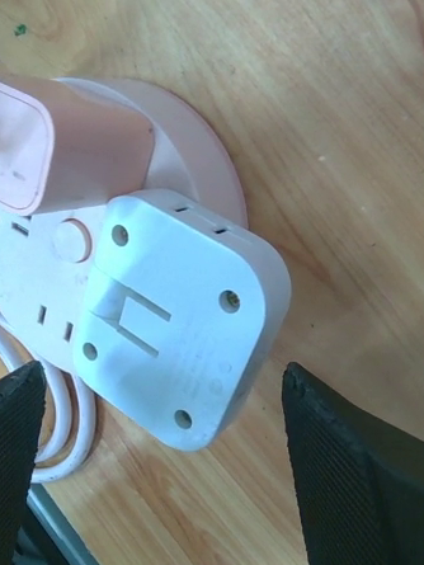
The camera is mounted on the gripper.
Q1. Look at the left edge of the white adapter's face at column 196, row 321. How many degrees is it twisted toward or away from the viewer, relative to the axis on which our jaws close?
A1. 32 degrees away

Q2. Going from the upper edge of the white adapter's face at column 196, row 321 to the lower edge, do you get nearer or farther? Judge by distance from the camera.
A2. Farther

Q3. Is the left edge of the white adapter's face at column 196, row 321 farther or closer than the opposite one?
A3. Farther

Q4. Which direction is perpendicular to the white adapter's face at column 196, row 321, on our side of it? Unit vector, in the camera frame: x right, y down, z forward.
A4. x=-0.48, y=0.27, z=-0.83

